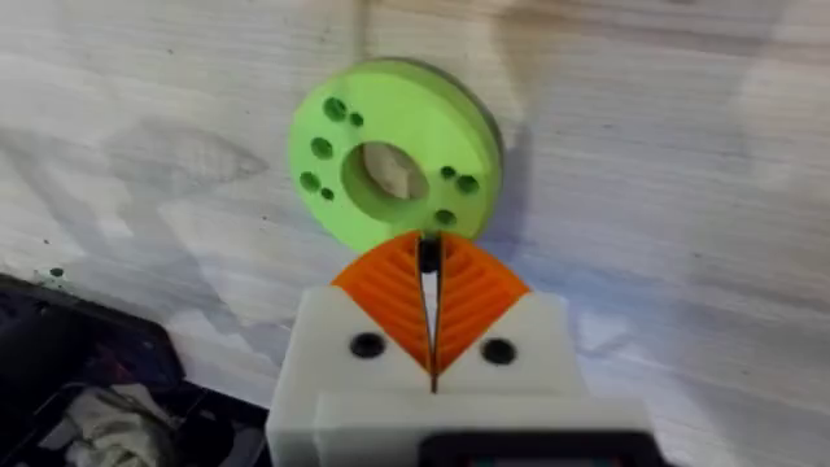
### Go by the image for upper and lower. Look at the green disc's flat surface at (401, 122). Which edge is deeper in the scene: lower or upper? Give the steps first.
Normal (right, down, forward): (-0.31, 0.57, -0.77)
Result: lower

